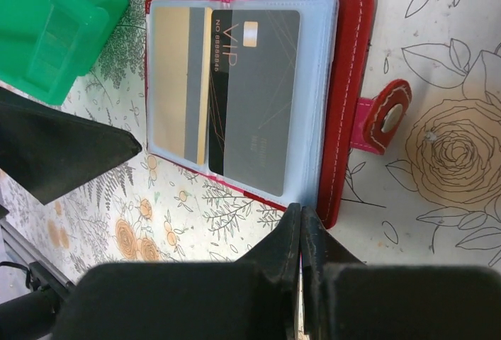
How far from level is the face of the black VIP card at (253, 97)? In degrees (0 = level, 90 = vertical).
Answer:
2 degrees
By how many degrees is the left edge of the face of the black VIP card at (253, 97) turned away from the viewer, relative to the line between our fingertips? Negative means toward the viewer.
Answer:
33
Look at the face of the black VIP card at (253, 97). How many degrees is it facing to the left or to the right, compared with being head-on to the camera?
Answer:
left by 43 degrees
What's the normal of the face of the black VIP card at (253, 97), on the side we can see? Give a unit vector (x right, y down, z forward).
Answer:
x=-0.68, y=0.19, z=-0.71
